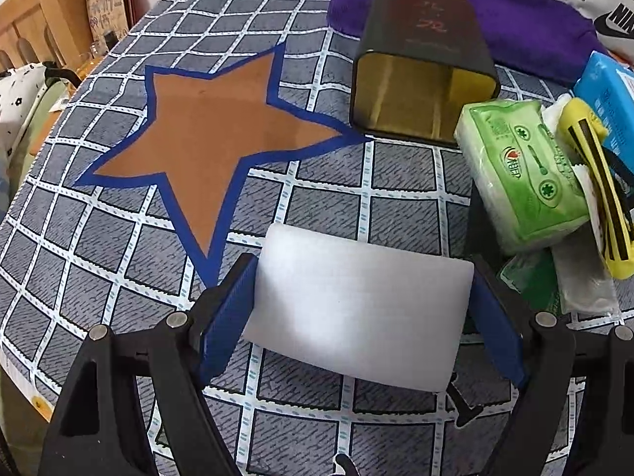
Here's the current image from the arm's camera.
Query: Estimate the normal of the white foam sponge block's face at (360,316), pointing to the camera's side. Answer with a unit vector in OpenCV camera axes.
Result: (-0.22, -0.09, -0.97)
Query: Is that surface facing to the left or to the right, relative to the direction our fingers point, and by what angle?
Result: 6° left.
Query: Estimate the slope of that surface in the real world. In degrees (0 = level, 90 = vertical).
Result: 19°.
